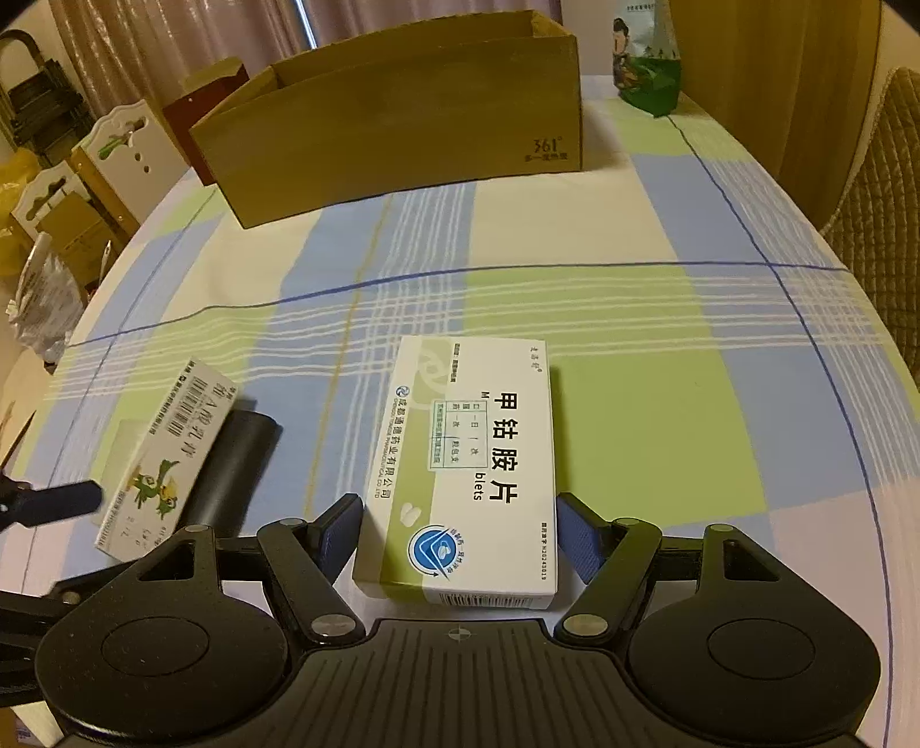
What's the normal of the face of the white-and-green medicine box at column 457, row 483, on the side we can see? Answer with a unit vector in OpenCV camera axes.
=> (-0.05, -0.62, -0.79)
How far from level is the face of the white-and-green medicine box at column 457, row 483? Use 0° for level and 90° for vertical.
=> 7°.
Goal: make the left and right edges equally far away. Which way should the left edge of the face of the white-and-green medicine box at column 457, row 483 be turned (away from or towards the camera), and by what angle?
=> Turn it towards the camera by 3°.
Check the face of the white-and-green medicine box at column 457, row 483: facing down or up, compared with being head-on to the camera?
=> Up.
